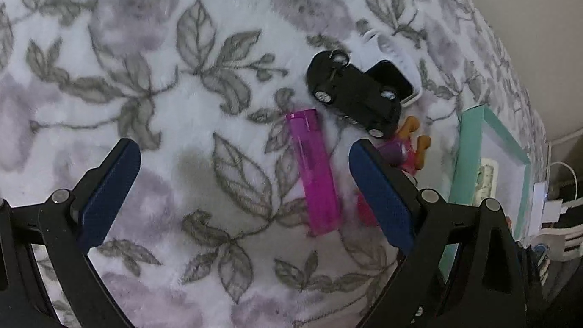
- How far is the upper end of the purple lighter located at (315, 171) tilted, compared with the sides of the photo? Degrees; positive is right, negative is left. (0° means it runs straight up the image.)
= -14
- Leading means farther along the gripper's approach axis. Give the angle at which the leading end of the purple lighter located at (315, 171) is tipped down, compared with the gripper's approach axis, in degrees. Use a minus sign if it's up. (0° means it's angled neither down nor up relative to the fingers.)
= -56
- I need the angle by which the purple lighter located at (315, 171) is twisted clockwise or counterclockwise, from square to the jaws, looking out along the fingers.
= Counterclockwise by 16°
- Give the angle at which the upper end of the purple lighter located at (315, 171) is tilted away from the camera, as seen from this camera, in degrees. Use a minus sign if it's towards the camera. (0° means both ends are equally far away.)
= -8
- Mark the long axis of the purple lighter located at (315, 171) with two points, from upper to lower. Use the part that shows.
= (299, 110) and (329, 232)
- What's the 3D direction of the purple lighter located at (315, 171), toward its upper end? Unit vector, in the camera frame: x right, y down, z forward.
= x=-0.25, y=-0.97, z=-0.09
